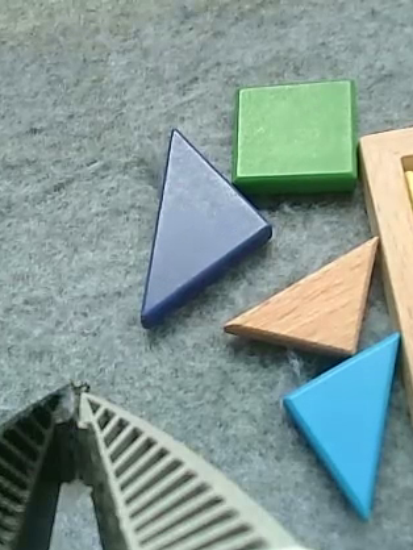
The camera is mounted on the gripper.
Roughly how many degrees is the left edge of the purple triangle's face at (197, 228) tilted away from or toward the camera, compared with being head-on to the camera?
7° away.
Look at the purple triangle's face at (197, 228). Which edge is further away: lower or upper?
Upper.
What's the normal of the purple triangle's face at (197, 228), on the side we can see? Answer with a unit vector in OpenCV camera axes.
x=-0.09, y=-0.39, z=-0.92
